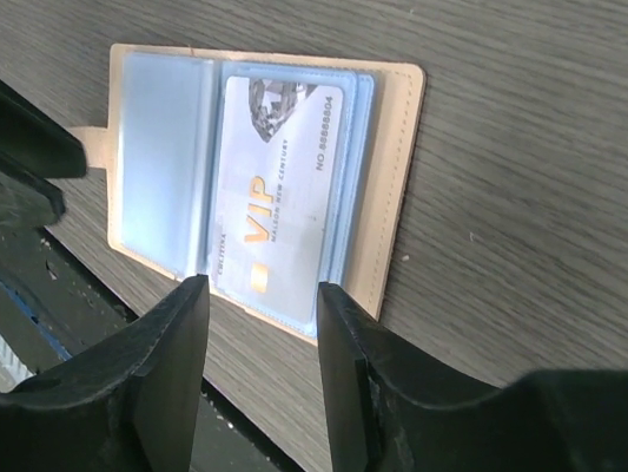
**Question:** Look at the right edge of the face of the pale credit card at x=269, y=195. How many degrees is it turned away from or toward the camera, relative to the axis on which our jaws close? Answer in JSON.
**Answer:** {"direction": "toward", "degrees": 39}

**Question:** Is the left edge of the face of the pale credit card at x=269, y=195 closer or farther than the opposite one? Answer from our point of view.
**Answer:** farther

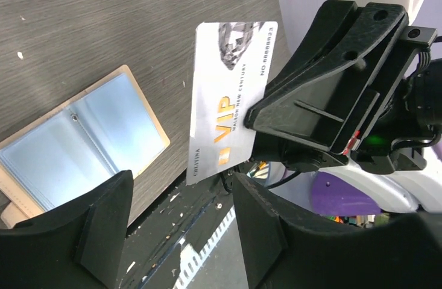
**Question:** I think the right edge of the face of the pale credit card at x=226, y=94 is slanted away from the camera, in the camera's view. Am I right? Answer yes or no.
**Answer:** yes

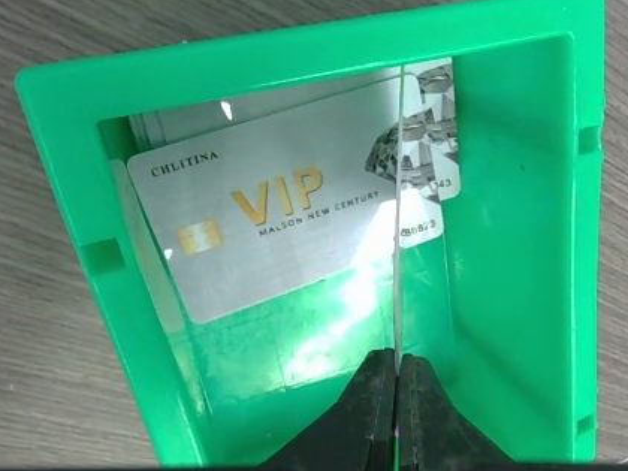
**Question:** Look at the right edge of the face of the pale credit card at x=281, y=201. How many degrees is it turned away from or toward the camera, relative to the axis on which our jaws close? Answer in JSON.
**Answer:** {"direction": "away", "degrees": 25}

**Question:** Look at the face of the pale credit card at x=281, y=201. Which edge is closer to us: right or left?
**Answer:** the left edge

